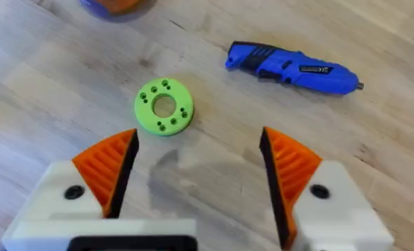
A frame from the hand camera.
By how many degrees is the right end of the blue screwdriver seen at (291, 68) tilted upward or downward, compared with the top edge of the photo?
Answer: 14 degrees downward
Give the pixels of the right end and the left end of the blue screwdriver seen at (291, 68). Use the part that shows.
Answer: (363, 87) and (228, 52)
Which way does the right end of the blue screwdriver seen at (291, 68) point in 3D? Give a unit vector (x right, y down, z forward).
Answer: x=0.96, y=0.27, z=-0.02
